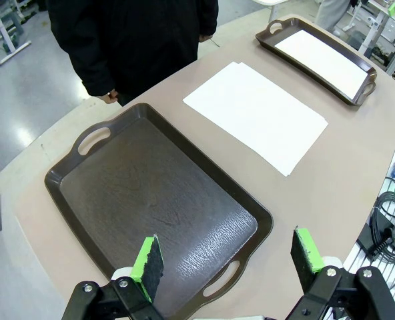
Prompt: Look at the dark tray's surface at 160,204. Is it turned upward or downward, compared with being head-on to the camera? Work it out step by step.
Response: Normal (right, down, forward): [0.02, -0.46, -0.89]
Result: upward

